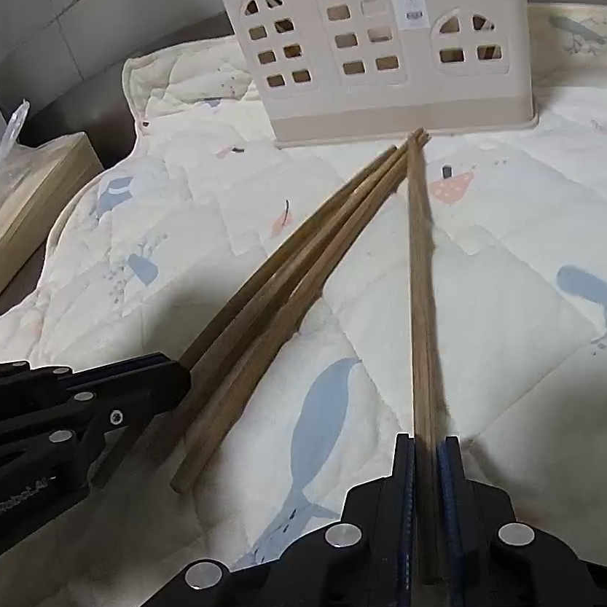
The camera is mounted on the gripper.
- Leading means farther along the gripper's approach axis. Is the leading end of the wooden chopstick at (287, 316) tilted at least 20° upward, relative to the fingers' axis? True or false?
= True.
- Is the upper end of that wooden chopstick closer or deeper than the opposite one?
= Deeper.
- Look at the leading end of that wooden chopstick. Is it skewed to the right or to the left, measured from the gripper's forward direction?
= Right.
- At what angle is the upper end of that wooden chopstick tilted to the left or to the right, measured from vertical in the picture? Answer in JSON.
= {"direction": "right", "degrees": 35}
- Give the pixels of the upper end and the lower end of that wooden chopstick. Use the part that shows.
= (415, 151) and (176, 490)
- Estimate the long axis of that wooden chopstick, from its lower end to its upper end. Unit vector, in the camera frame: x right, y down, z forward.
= x=0.51, y=-0.72, z=0.47
